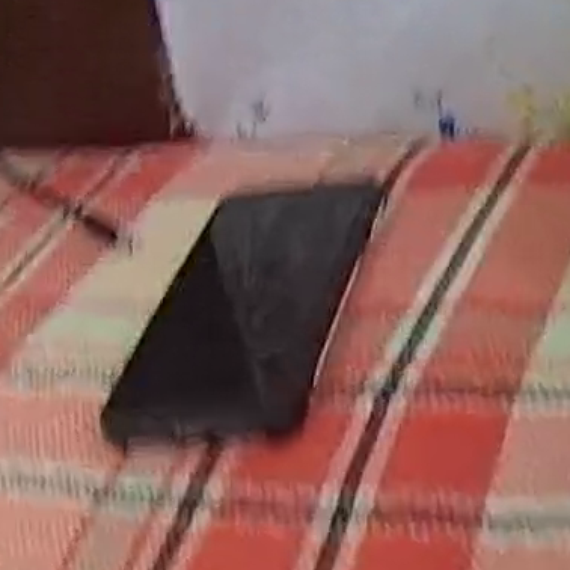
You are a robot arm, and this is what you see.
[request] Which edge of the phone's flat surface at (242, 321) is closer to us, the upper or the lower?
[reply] lower
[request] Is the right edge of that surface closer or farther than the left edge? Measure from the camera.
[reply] closer
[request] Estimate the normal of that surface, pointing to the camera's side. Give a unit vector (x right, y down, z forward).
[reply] (-0.24, -0.83, -0.50)
